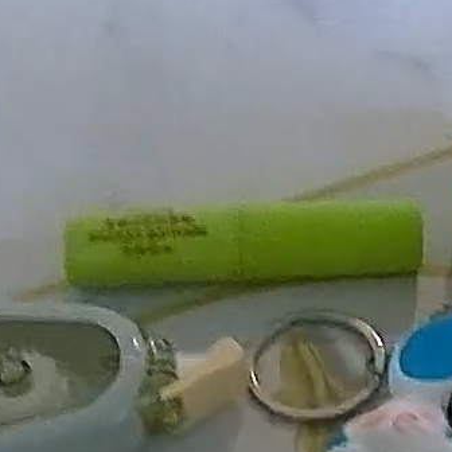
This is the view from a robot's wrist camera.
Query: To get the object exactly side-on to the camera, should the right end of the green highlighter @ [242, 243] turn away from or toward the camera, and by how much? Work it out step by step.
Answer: Ends: right [422, 236]; left [62, 253]
Axis, left to right (right, down, forward): [1.00, -0.04, -0.02]
Result: 0°
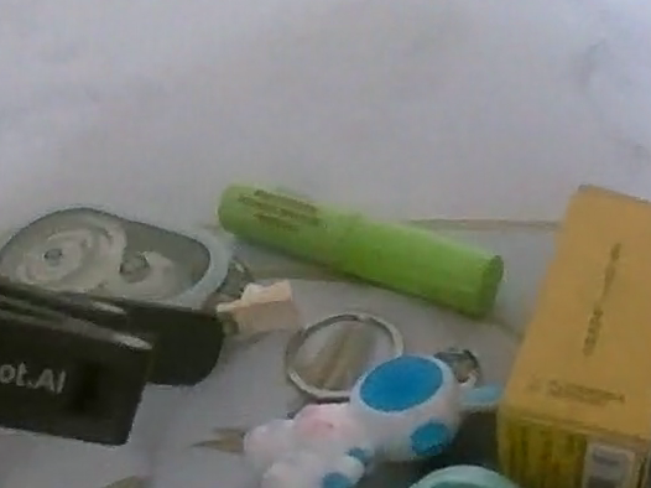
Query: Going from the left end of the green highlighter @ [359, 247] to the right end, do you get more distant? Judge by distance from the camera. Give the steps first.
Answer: Ends: right [499, 293]; left [217, 206]
Axis, left to right (right, down, forward): [0.85, 0.27, -0.45]
Result: no
